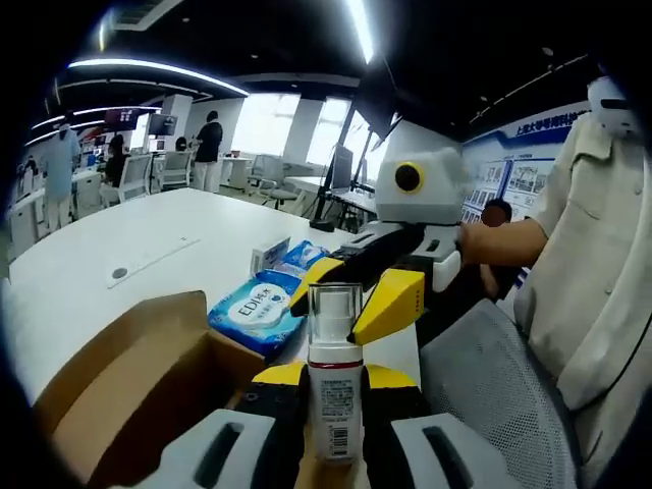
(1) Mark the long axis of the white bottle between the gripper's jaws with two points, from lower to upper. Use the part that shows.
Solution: [338, 463] and [332, 283]
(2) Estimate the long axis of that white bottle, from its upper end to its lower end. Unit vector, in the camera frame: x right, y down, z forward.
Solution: (0.01, 0.92, -0.39)
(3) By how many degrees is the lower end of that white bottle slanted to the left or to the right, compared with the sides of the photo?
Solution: To the right by 2 deg.
